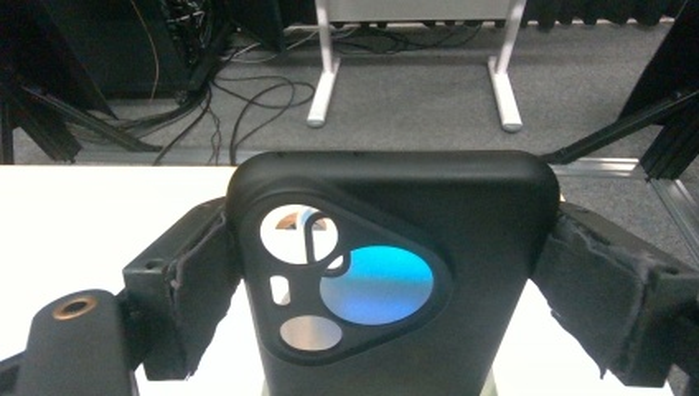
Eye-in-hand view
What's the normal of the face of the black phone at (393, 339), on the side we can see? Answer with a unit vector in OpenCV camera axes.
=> [0.00, 0.43, -0.90]
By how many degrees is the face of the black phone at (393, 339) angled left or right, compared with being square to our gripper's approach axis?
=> 0 degrees
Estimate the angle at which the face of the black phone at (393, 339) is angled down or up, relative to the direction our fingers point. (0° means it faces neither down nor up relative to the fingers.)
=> down by 8 degrees
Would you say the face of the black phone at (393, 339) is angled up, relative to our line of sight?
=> no
